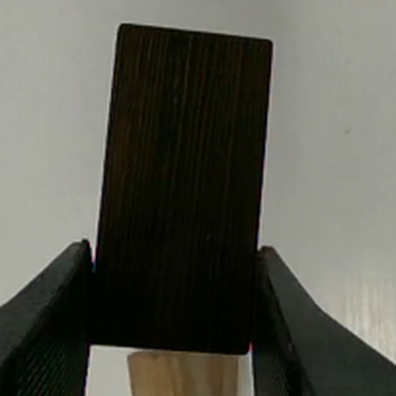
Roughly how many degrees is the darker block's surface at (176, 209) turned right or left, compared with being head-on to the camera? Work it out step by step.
Normal (right, down, forward): (0.03, -0.07, -1.00)
Result: 0 degrees
